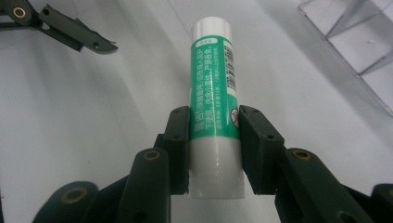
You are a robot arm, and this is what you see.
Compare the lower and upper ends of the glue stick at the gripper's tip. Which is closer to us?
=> the lower end
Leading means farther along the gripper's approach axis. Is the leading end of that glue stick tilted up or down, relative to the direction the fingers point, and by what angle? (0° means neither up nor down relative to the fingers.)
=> up by 57 deg
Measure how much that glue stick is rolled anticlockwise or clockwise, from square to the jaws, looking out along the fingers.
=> 0 deg
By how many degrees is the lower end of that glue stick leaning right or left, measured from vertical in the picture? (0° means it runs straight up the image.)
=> right by 1 deg
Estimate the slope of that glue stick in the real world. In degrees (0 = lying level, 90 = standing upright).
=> 3 deg
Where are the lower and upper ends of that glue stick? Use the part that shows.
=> (214, 198) and (211, 16)
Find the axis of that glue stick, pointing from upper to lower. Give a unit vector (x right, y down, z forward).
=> (0.00, 0.97, -0.25)
